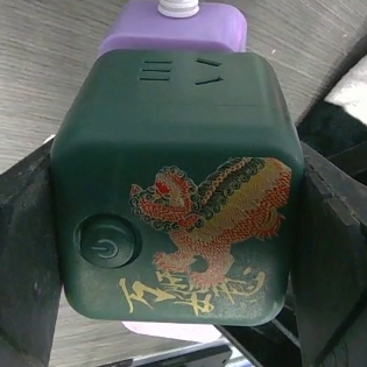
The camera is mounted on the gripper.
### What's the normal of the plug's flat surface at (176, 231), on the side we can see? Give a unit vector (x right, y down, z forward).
[0.00, 0.47, -0.88]

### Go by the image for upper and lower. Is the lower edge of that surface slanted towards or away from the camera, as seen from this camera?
Away.

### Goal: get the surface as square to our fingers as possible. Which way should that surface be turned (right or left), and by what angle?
0°.

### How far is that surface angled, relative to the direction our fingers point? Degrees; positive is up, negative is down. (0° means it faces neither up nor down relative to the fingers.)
32

